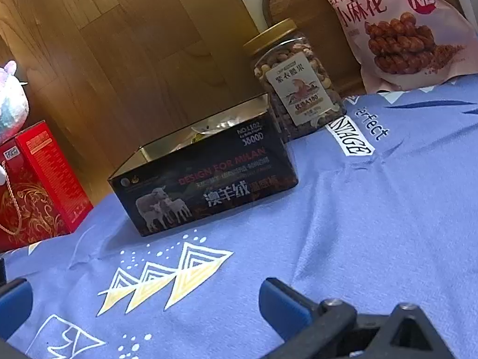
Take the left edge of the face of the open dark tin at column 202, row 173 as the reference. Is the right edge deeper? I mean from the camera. No.
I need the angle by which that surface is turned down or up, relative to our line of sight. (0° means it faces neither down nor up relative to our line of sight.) 23 degrees down.
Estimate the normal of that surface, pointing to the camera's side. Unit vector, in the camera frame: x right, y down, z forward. x=-0.08, y=0.40, z=-0.91
